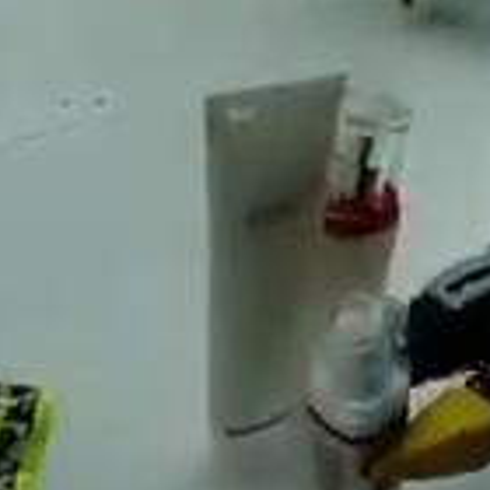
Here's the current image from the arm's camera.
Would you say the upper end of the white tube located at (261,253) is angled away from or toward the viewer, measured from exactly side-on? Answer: toward the viewer
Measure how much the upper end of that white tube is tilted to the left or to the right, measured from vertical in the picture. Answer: 3° to the right
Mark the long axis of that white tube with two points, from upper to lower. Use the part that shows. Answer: (274,68) and (251,437)
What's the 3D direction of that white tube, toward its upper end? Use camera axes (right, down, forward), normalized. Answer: (0.04, -0.84, -0.54)
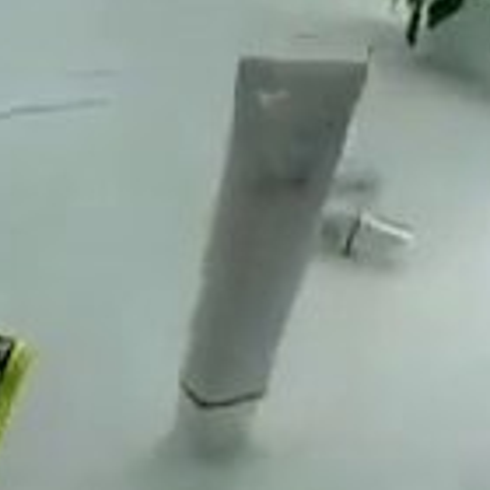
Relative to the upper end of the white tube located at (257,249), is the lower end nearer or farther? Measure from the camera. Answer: farther
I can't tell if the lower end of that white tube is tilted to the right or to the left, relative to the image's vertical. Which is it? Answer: to the left
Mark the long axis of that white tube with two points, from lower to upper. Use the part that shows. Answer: (208,450) and (309,49)
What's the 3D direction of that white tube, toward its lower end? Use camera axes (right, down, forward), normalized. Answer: (-0.21, 0.85, 0.49)
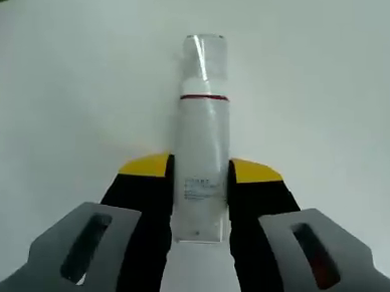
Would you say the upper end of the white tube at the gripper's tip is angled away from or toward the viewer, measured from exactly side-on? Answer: away from the viewer
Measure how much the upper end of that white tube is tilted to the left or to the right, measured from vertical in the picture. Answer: 1° to the right
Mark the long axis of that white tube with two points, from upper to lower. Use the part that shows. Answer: (204,35) and (199,241)
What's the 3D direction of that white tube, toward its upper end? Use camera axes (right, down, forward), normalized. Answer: (0.03, -1.00, 0.09)
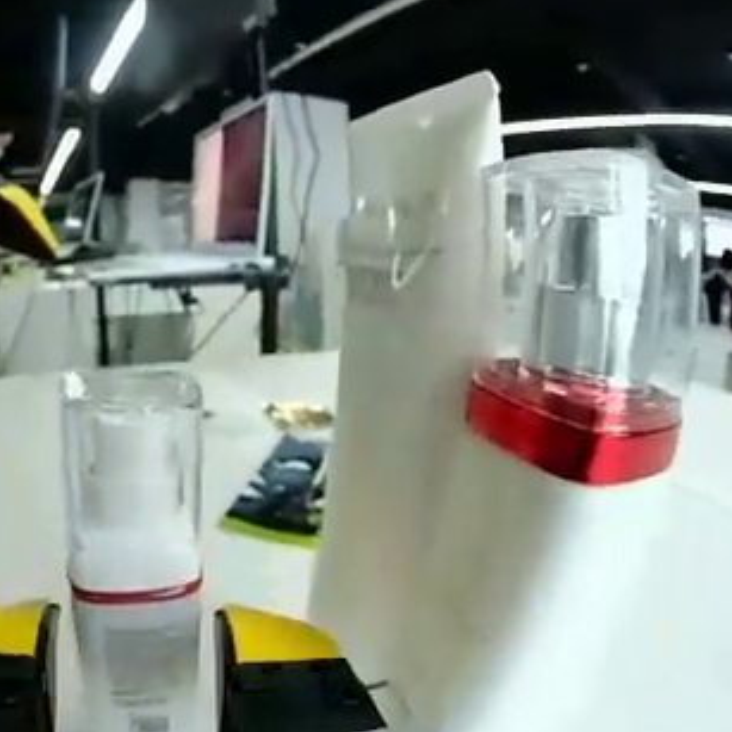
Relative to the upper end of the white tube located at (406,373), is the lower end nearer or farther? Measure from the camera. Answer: farther
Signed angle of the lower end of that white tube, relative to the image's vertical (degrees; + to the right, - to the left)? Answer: -7
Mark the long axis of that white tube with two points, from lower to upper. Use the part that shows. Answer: (337,673) and (409,66)
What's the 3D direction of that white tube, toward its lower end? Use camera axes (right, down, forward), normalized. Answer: (-0.11, 0.99, 0.13)
